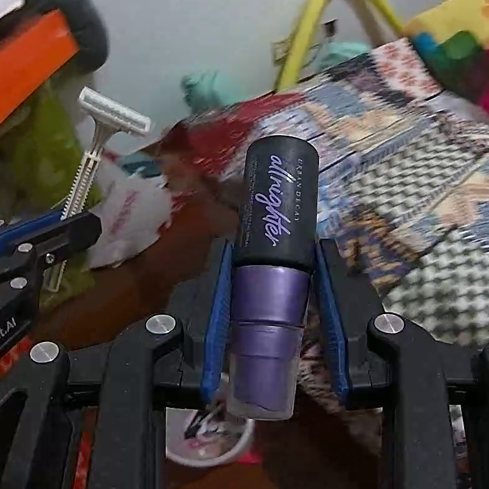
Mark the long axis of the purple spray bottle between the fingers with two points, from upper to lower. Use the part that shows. x=284, y=135 and x=257, y=418
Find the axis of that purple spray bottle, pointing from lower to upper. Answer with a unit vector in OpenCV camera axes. [0.11, -0.99, 0.13]
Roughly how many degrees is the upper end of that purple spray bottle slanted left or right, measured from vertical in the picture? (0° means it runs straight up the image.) 6 deg right
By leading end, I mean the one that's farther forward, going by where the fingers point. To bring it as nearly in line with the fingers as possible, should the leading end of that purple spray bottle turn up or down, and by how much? turn it 54 deg down
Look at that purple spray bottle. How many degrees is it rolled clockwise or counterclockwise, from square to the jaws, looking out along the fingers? 7 deg clockwise
